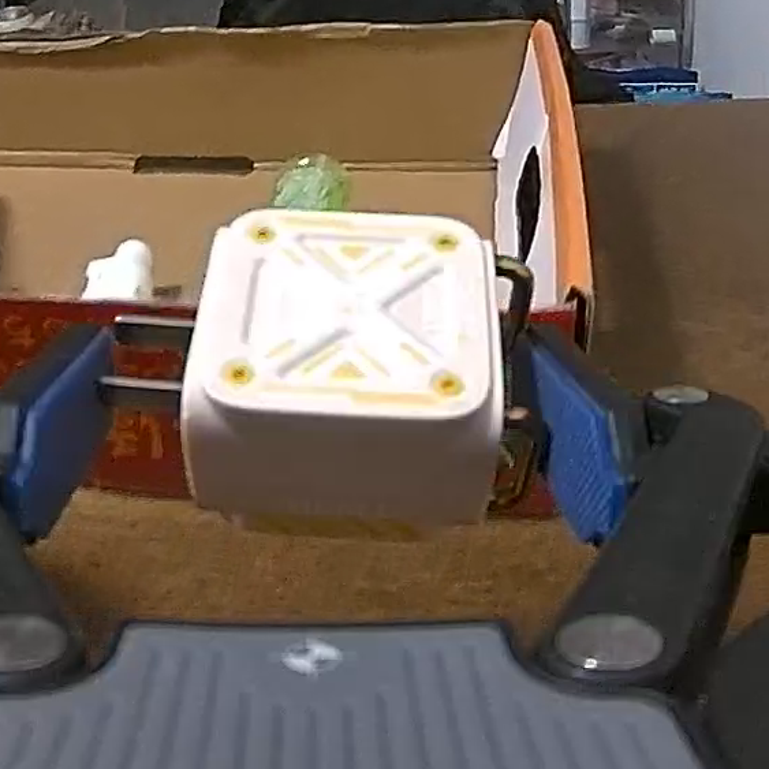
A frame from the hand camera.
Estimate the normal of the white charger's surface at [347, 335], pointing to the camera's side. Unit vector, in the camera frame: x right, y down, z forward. [0.04, -0.62, -0.78]
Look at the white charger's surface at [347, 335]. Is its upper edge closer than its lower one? nope
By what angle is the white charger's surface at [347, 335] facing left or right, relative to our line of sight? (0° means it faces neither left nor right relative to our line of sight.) right by 1°
